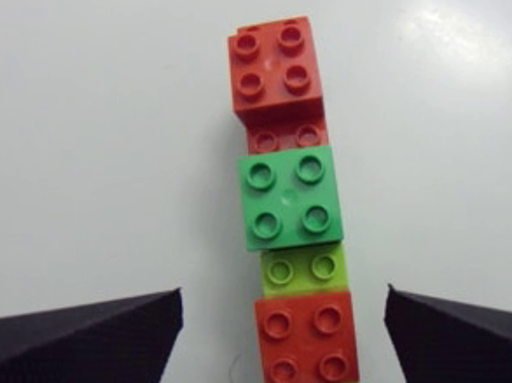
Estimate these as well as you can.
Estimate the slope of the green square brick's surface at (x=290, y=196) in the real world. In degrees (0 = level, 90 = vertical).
4°
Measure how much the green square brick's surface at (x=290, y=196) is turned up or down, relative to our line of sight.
4° up
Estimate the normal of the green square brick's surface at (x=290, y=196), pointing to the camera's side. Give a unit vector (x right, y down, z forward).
[-0.18, -0.08, -0.98]
